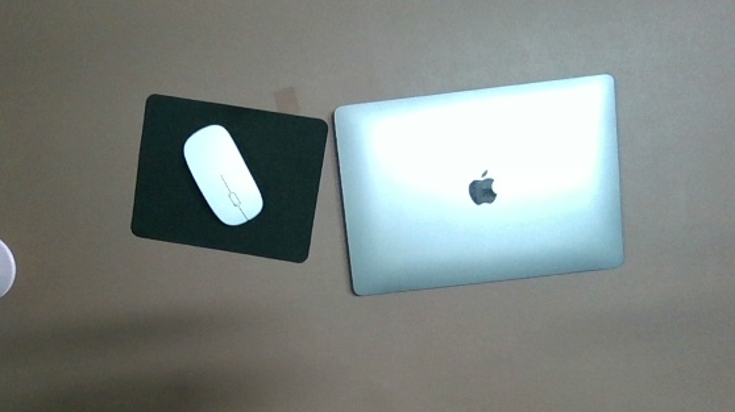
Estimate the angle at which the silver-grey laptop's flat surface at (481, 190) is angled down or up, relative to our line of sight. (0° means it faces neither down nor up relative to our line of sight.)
up by 1 degree
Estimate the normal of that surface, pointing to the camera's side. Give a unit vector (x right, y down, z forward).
x=0.06, y=0.00, z=-1.00
